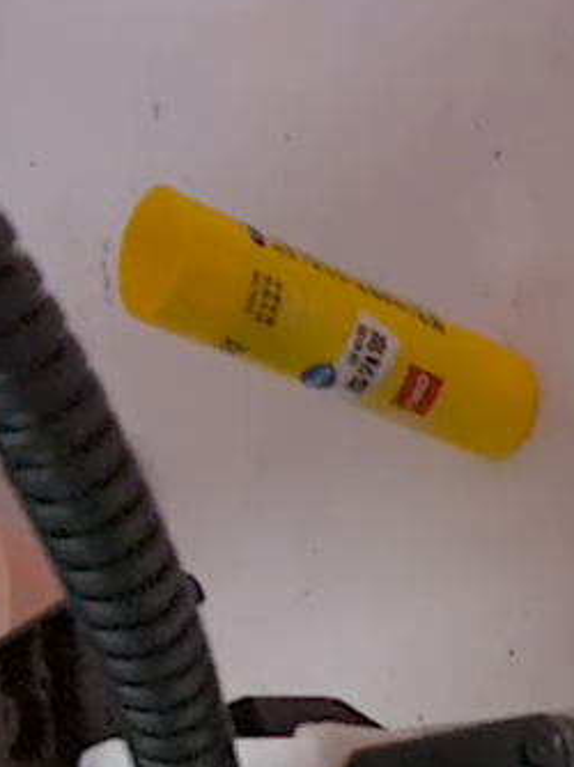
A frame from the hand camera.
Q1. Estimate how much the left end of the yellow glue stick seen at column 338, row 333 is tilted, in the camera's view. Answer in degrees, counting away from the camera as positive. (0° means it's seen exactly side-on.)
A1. -31

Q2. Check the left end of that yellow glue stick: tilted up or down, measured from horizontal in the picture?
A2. up

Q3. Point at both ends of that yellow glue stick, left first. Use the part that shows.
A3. column 120, row 237 and column 537, row 422

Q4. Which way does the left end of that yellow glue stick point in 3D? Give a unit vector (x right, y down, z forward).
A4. x=-0.82, y=-0.28, z=-0.50

